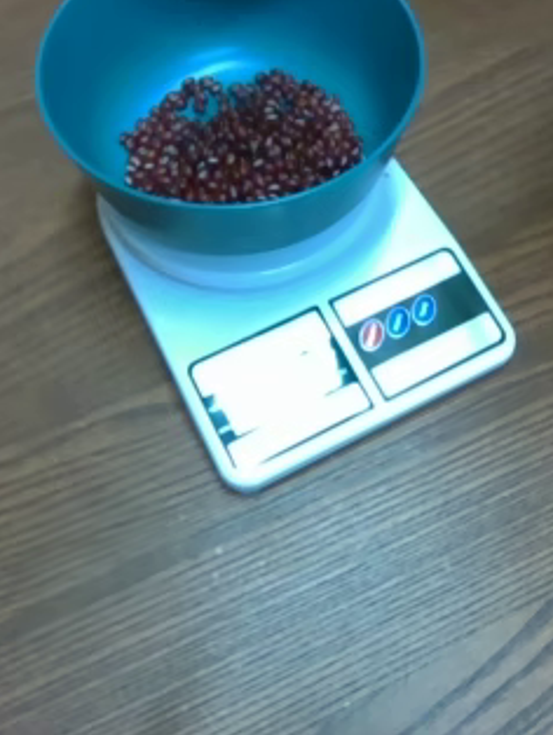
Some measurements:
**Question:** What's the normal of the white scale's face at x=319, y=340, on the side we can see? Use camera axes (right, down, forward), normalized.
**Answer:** (0.00, -0.33, -0.95)

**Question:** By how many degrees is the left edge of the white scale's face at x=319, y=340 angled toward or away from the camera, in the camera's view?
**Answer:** 3 degrees toward

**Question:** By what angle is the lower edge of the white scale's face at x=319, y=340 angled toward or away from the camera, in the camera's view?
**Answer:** 21 degrees toward

